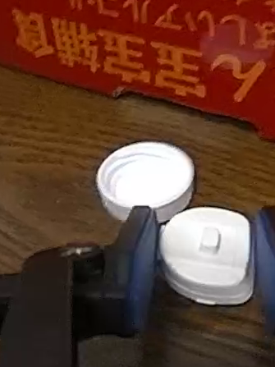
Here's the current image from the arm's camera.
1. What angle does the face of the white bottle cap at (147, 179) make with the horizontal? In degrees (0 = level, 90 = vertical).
4°
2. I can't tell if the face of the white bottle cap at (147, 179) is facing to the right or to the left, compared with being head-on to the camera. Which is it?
left
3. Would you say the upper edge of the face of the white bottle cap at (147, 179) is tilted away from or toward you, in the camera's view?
away
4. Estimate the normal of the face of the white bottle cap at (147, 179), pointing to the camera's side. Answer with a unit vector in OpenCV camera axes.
[-0.15, -0.68, -0.72]
